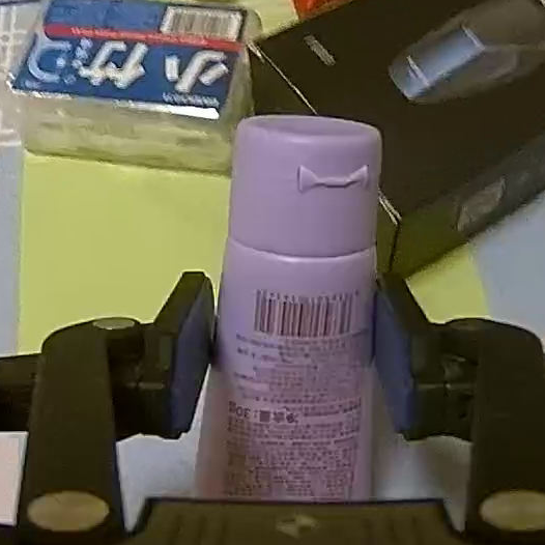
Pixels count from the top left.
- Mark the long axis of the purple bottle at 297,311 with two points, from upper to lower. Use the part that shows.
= 307,116 and 287,504
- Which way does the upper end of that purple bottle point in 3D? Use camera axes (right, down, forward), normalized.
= (0.04, -0.98, -0.21)
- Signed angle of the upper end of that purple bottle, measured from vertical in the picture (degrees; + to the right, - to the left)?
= 3
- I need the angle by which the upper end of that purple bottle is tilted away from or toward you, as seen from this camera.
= 16 degrees toward me
